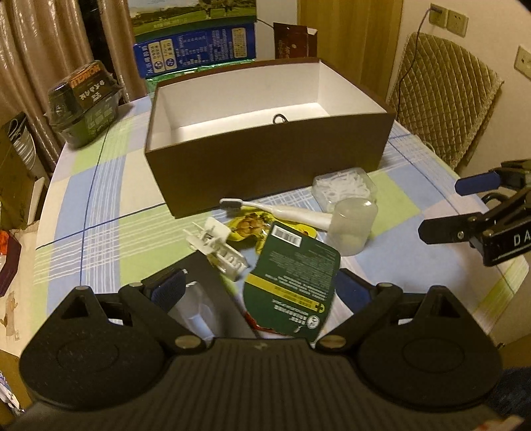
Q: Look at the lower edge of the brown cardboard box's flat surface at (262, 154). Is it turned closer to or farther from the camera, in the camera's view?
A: Farther
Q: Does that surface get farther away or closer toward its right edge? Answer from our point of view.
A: Farther away
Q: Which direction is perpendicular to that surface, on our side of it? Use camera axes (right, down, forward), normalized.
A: [0.28, 0.76, -0.59]
